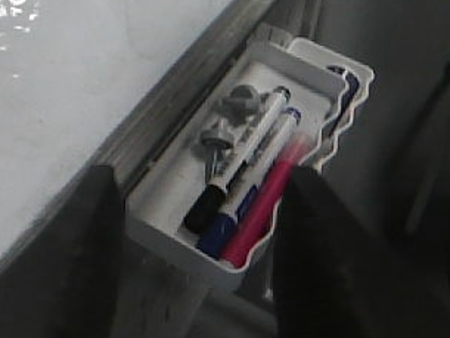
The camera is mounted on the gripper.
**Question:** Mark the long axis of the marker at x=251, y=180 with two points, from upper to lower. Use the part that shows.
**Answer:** x=296, y=109 and x=204, y=253

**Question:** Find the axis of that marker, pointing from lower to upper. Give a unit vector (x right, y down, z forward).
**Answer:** [0.45, -0.64, 0.62]

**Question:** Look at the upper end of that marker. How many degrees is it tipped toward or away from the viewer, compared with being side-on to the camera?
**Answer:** 39 degrees away

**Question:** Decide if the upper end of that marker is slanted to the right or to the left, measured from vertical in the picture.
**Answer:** Right

